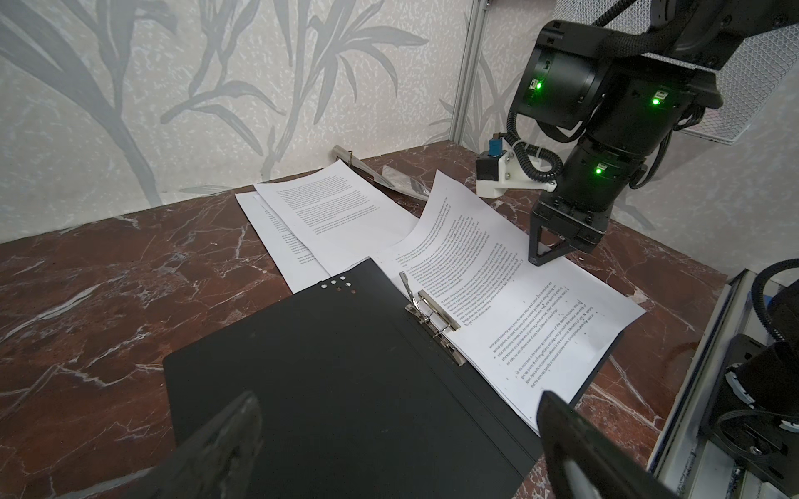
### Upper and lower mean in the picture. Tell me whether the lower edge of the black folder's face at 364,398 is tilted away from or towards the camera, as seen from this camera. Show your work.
Normal (right, down, forward): x=0.08, y=-0.77, z=-0.63
Result: Towards the camera.

